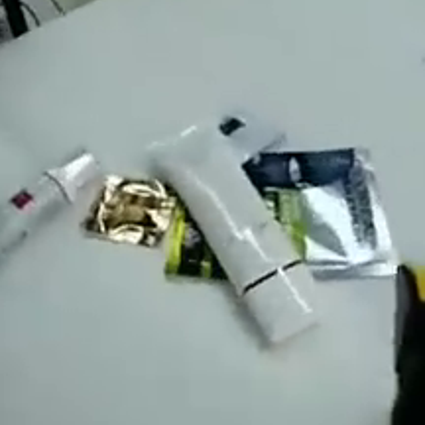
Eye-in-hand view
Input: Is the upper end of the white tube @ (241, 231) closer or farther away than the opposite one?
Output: Farther away
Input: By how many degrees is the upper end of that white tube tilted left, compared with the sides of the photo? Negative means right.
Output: 31
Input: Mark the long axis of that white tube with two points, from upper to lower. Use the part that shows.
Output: (180, 130) and (302, 330)
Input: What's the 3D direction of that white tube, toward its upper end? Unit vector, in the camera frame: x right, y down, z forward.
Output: [-0.41, -0.72, 0.56]
